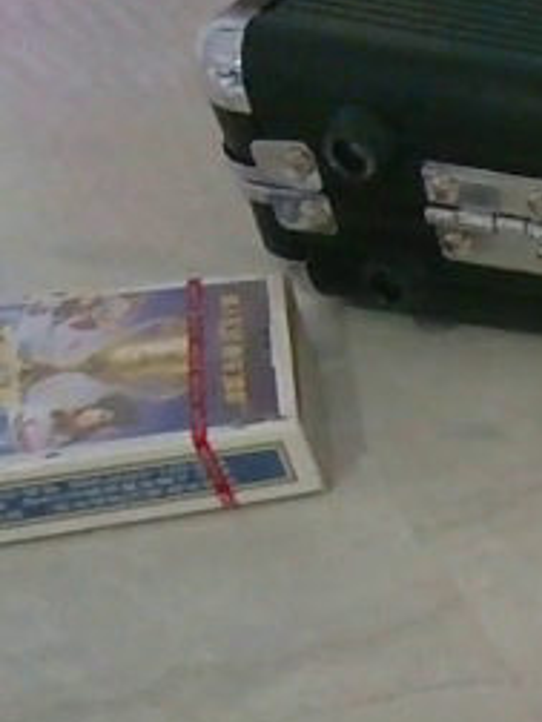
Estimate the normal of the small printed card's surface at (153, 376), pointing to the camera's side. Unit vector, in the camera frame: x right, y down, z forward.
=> [-0.25, -0.79, -0.56]
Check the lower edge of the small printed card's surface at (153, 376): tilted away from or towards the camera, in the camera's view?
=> towards
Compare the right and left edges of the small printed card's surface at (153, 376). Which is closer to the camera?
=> right
